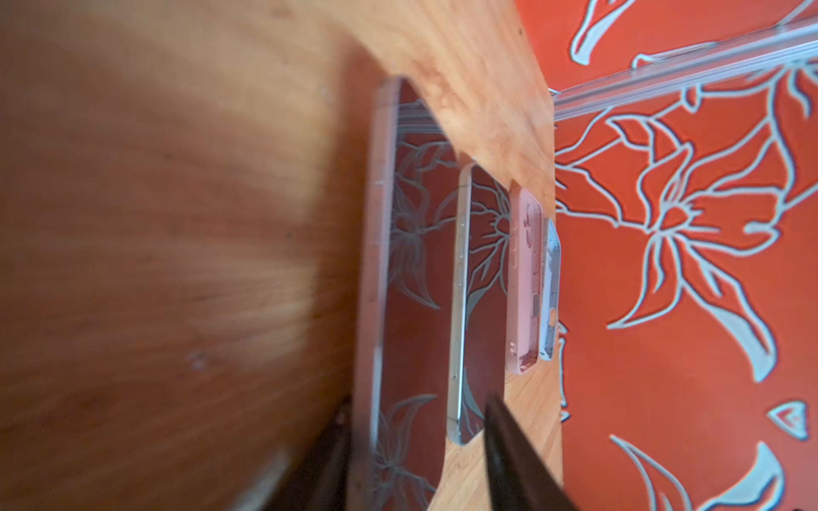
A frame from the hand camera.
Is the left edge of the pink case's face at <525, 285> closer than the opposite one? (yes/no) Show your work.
Normal (right, down, forward): (0.80, -0.01, -0.59)
Result: yes
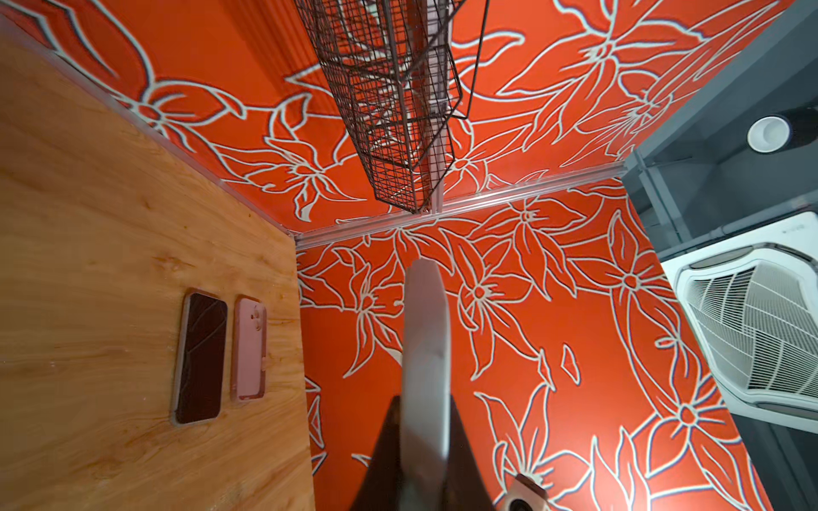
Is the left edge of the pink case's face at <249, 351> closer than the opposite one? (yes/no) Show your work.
Normal (right, down, forward): (0.98, -0.19, -0.03)
Result: yes
